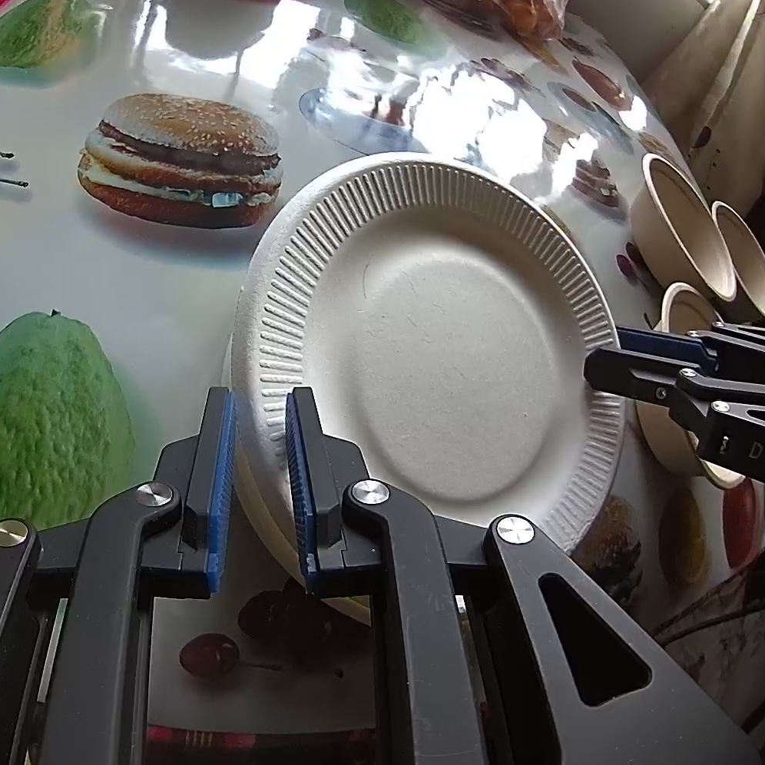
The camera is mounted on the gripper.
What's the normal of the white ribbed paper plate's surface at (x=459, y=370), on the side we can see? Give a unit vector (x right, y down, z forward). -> x=0.45, y=-0.21, z=-0.87
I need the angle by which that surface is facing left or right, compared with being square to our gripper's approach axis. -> Right by 14°
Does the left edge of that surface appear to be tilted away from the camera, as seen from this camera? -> No
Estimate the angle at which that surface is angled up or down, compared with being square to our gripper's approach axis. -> Up by 39°
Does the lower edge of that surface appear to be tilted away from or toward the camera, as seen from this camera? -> Toward the camera
